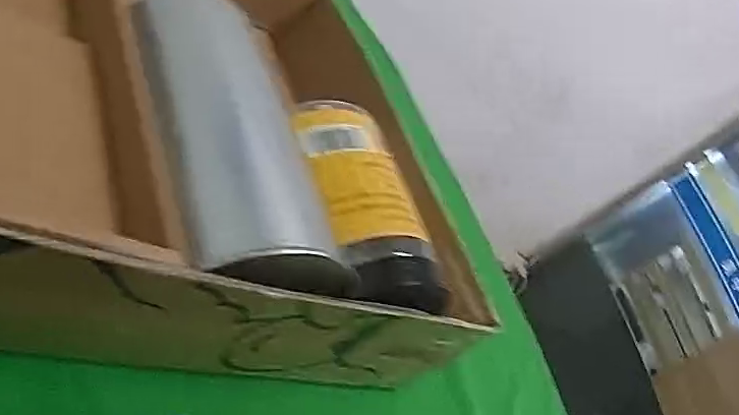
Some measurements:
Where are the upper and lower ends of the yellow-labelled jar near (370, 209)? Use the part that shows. (319, 94) and (416, 327)
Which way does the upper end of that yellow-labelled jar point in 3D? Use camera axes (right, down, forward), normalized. (-0.35, -0.85, 0.40)
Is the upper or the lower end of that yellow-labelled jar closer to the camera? the lower end
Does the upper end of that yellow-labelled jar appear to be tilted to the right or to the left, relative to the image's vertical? to the left
